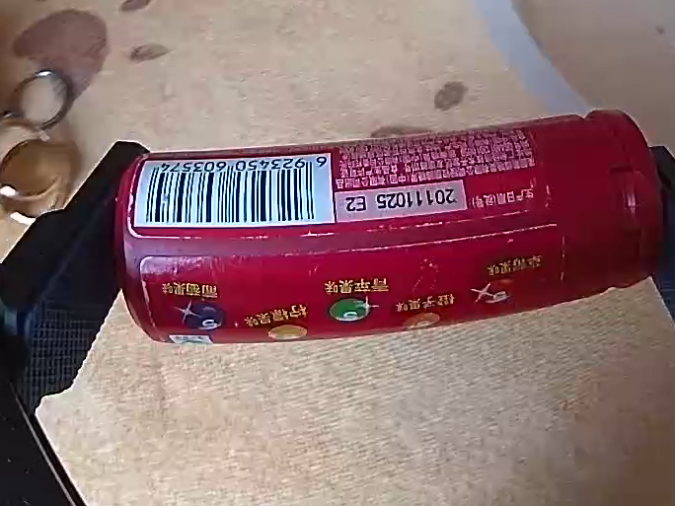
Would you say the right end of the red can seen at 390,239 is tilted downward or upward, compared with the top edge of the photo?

up

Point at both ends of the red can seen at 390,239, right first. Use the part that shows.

658,182 and 117,261

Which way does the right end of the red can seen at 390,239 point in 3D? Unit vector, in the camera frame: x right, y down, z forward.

(0.99, -0.13, -0.02)

